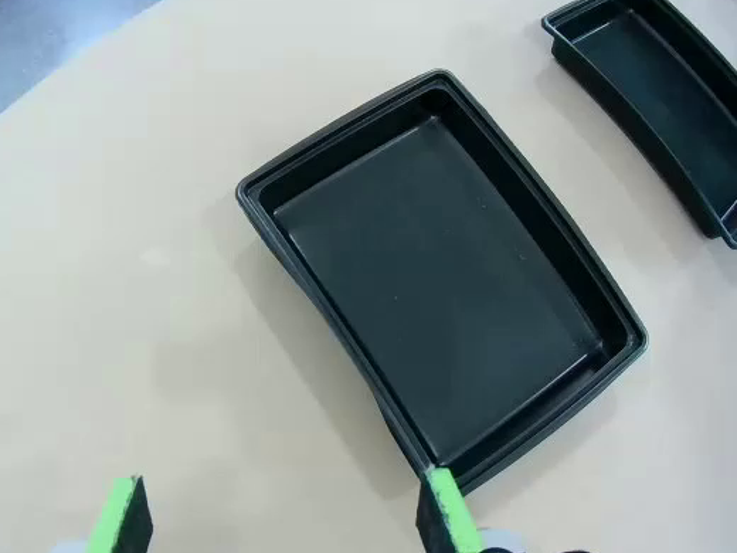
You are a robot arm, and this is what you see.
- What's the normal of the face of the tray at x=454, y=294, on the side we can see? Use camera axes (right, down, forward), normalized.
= x=0.04, y=-0.26, z=-0.96
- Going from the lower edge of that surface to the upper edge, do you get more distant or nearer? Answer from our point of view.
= More distant.
